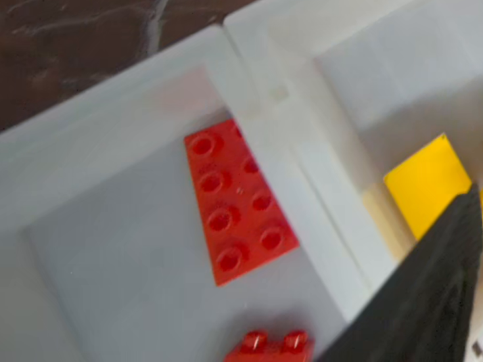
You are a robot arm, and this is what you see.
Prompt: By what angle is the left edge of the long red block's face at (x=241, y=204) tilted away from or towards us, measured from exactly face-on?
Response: away by 18 degrees

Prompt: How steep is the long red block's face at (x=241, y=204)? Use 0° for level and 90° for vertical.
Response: 2 degrees

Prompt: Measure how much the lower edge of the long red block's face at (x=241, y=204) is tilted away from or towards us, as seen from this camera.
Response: away by 6 degrees

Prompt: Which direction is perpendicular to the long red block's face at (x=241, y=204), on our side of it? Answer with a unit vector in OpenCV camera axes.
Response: (-0.32, 0.06, -0.95)

